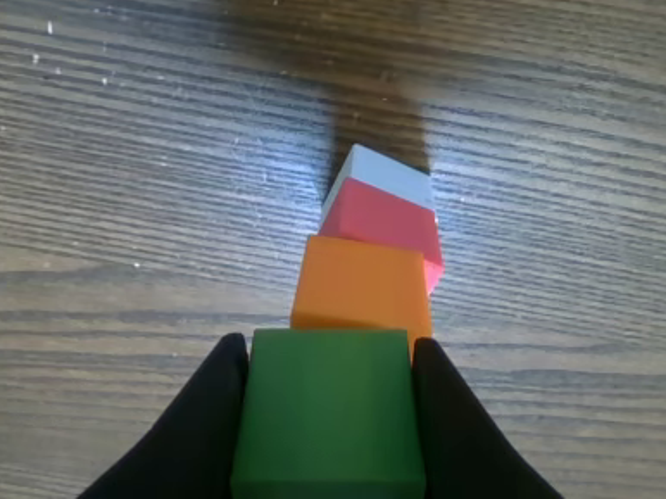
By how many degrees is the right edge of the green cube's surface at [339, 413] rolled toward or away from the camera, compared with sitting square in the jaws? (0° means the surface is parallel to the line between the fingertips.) Toward by 3 deg.
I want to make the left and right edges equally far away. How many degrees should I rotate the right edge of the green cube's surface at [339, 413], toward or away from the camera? Turn it away from the camera by 2 deg.
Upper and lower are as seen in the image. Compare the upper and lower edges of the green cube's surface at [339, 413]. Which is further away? Upper.
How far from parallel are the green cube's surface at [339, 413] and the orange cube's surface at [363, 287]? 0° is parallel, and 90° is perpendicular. 9 deg.
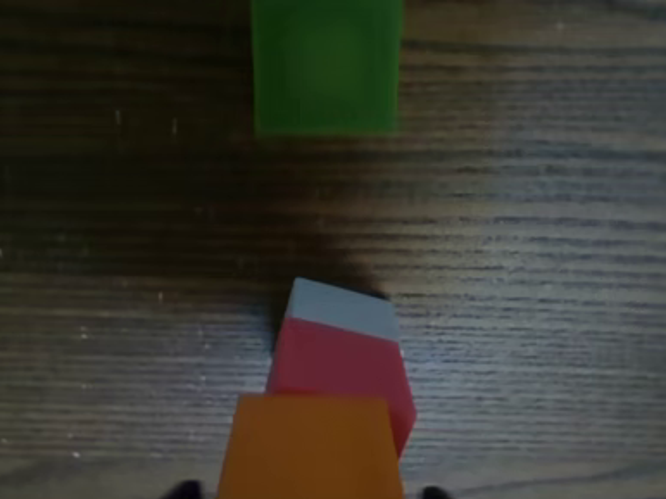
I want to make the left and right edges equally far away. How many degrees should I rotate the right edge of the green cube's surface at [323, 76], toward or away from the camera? Turn it toward the camera by 1 deg.
